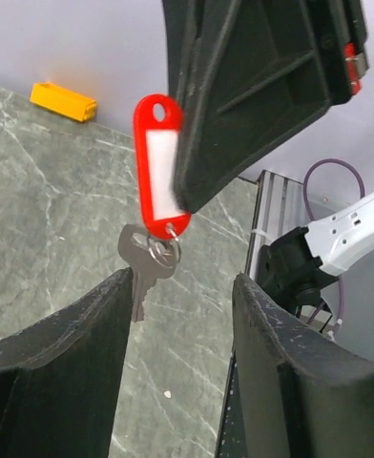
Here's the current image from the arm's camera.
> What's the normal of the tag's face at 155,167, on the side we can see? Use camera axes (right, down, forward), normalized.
(0.70, 0.03, -0.71)
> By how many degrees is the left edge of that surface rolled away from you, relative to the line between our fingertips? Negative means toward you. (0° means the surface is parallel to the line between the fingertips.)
-46
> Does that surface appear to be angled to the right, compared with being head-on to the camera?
Yes
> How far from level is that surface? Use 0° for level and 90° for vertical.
44°
